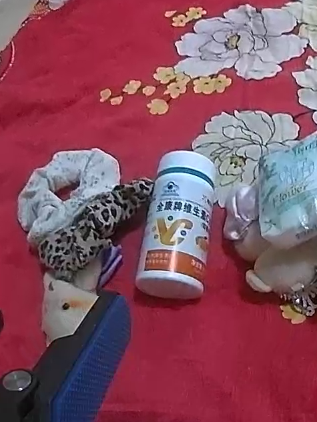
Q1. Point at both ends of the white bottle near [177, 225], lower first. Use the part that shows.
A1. [165, 299] and [190, 151]

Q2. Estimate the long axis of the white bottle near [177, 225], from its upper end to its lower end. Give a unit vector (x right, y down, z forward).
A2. (-0.17, 0.86, -0.48)

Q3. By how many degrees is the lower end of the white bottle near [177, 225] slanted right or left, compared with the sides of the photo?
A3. left by 9°

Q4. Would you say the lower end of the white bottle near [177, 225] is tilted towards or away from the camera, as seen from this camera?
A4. towards

